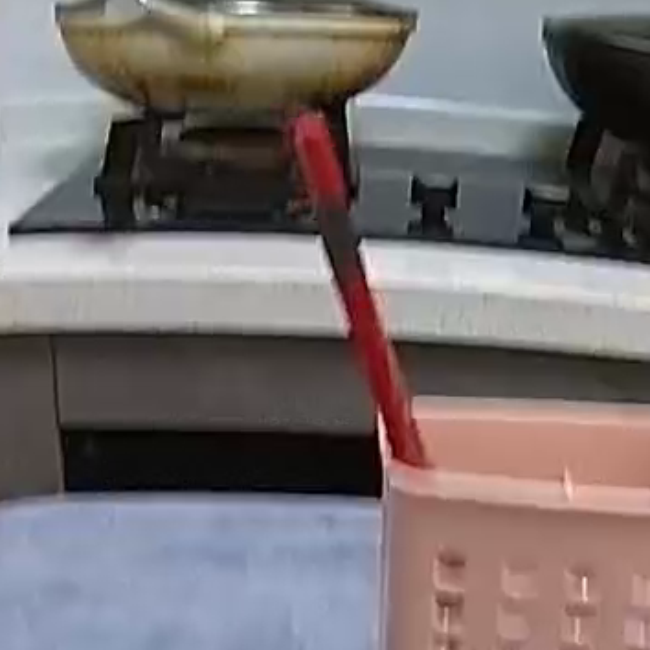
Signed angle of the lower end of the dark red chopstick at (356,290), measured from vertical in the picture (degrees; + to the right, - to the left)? 17
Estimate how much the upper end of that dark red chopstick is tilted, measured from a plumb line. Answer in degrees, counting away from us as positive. 0
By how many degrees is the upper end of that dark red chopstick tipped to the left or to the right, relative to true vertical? 19° left
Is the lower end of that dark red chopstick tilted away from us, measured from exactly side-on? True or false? true
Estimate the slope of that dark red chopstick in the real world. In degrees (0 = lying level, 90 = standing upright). 71°
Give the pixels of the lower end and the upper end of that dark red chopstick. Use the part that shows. (411,471) and (300,111)
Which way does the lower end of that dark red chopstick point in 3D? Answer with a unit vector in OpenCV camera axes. x=0.29, y=0.91, z=0.28
